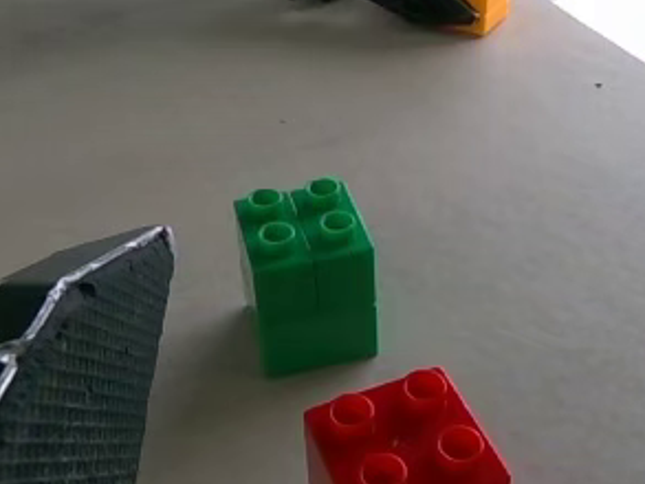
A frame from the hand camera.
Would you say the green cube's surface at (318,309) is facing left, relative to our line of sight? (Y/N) N
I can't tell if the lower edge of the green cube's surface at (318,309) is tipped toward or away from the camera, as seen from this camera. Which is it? away
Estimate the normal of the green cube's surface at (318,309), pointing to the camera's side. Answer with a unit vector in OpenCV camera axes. (0.17, 0.59, -0.79)
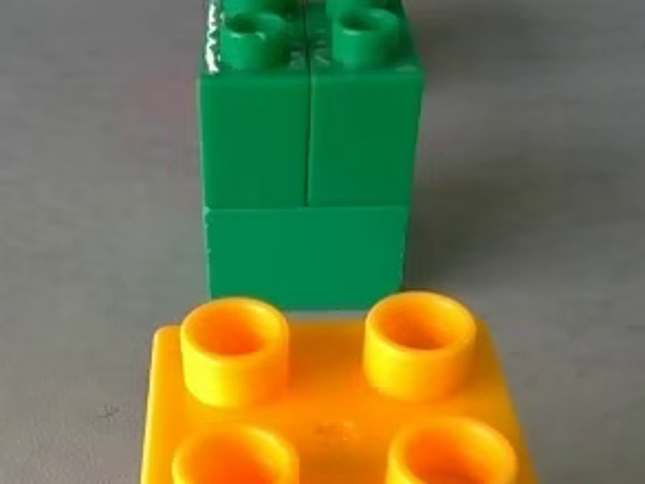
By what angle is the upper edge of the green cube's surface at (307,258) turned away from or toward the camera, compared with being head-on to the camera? toward by 27°
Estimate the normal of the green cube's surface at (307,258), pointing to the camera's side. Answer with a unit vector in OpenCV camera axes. (0.08, 0.44, -0.89)
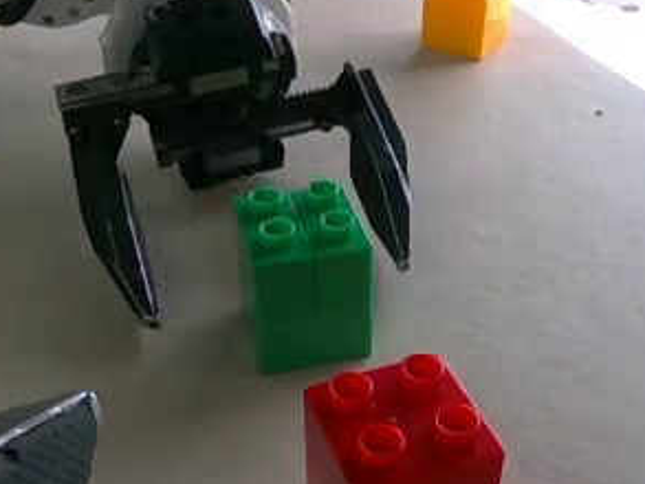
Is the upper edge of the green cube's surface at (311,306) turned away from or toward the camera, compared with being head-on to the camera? toward
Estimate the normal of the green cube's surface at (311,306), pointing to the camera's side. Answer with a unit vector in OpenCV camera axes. (0.18, 0.54, -0.82)
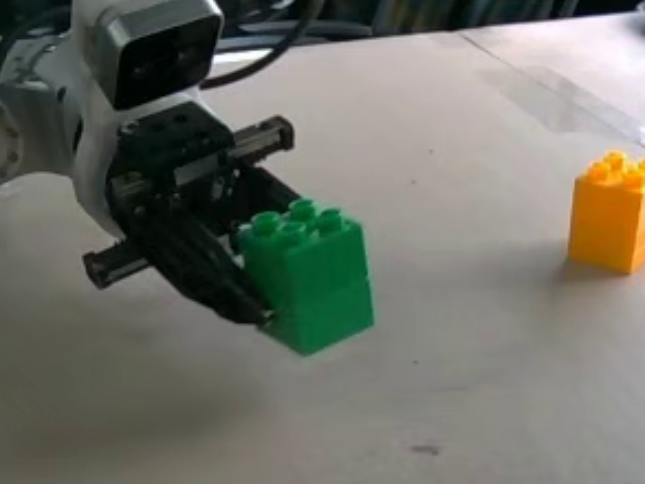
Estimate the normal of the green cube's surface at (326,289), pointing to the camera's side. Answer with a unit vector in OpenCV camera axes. (0.44, 0.33, -0.83)
